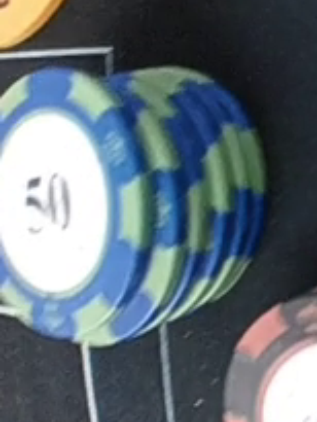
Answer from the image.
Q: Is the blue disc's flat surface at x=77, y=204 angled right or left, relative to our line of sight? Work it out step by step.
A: Normal (right, down, forward): (-0.62, 0.09, -0.78)
Result: left
